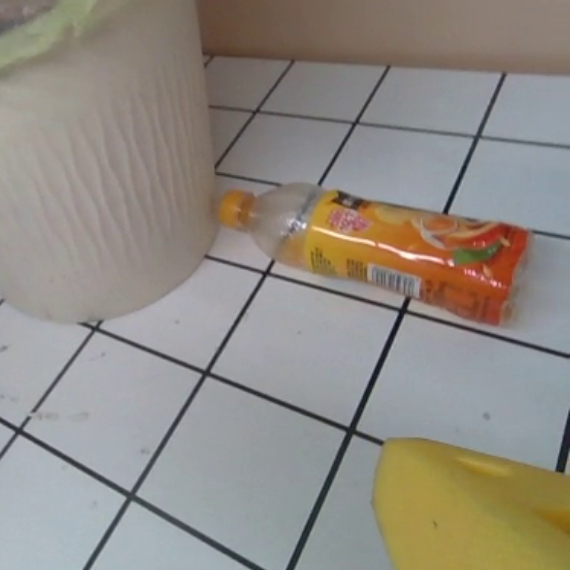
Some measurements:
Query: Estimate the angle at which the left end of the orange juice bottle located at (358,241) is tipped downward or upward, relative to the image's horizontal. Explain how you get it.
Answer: Ends: left (220,205); right (522,283)
Result: 14 degrees up
